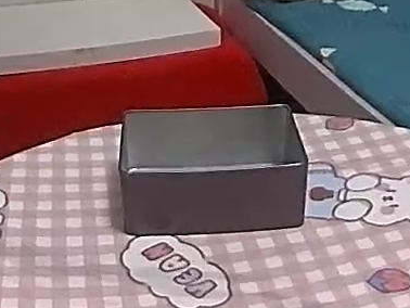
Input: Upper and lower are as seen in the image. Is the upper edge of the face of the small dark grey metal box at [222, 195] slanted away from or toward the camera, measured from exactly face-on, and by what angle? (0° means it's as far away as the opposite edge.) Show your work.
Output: Normal (right, down, forward): x=0.06, y=0.57, z=-0.82
Result: Toward by 39 deg
